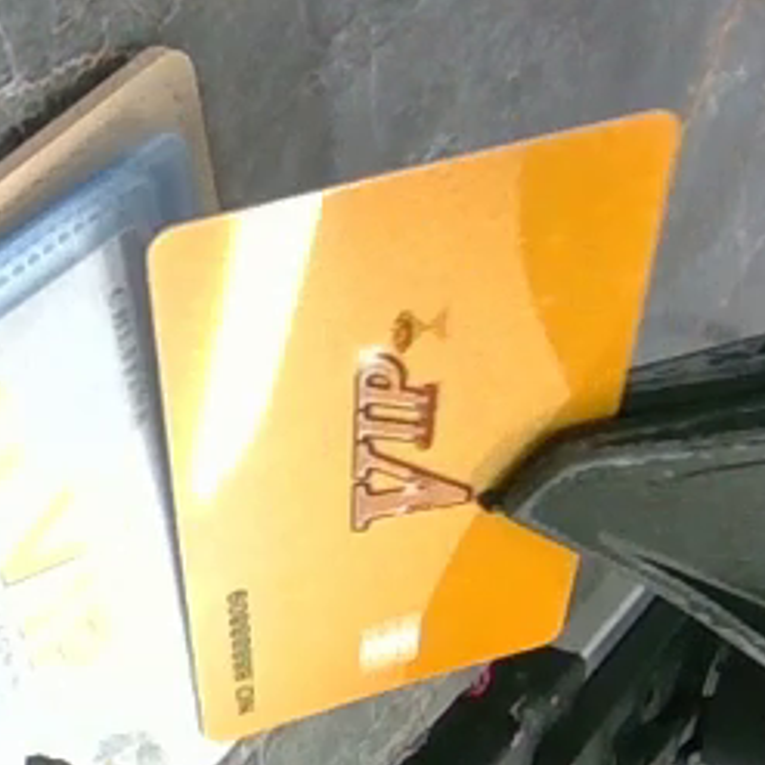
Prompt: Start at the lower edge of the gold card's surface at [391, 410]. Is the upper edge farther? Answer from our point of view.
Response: No

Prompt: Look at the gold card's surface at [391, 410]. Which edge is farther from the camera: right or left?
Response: Right

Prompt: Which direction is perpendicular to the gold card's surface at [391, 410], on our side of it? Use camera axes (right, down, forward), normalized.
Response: (0.38, 0.55, -0.74)

